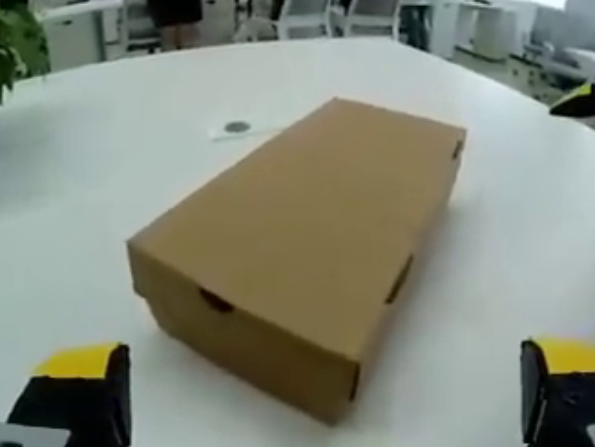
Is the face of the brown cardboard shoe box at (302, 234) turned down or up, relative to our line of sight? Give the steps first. Normal (right, down, forward): [0.02, -0.78, -0.63]
Result: up
